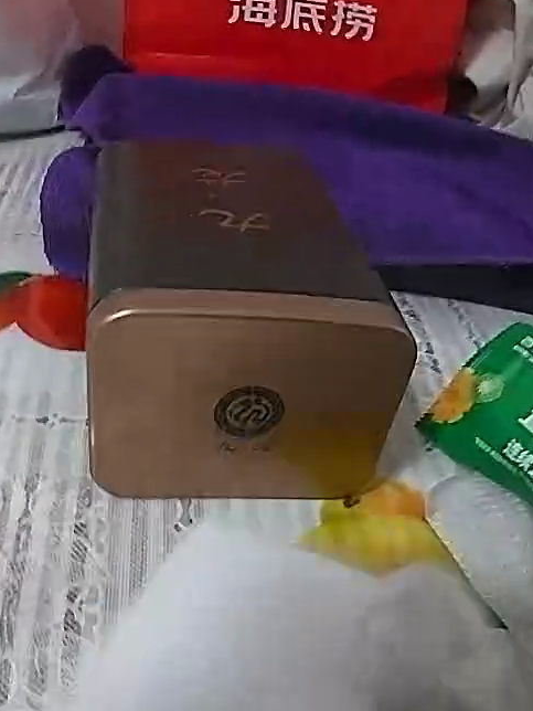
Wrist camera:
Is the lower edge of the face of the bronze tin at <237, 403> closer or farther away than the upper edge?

farther away

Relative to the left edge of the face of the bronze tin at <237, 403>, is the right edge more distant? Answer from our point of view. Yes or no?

yes

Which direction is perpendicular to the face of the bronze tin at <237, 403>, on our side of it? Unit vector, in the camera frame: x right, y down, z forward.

x=0.16, y=0.58, z=-0.80

